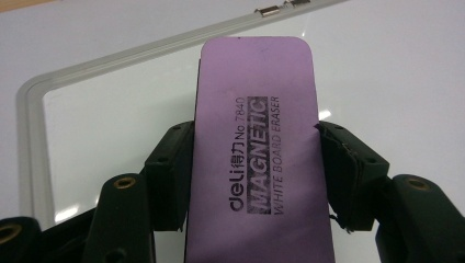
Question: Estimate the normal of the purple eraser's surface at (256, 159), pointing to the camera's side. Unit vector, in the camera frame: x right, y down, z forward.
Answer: (-0.02, -0.35, -0.94)

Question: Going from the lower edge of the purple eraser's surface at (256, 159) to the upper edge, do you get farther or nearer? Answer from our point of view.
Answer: farther

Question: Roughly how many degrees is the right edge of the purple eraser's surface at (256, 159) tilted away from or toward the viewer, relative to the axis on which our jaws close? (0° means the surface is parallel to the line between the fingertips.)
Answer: 1 deg toward the viewer

